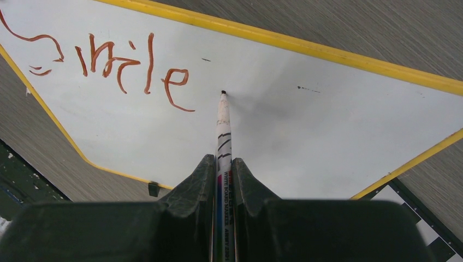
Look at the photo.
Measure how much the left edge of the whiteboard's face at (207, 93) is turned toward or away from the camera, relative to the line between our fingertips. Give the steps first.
Normal (right, down, forward): x=-0.22, y=0.77, z=-0.59
Line between the fingertips: x=1.00, y=0.00, z=0.02
Result: away from the camera by 13°

